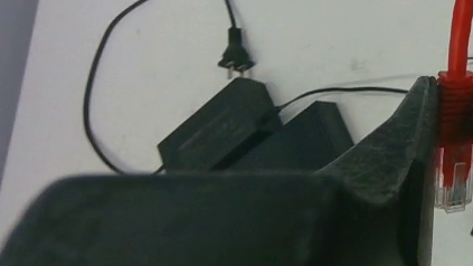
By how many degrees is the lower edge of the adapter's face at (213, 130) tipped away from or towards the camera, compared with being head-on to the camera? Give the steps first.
Normal (right, down, forward): [-0.69, -0.07, -0.72]
Result: 7 degrees towards.

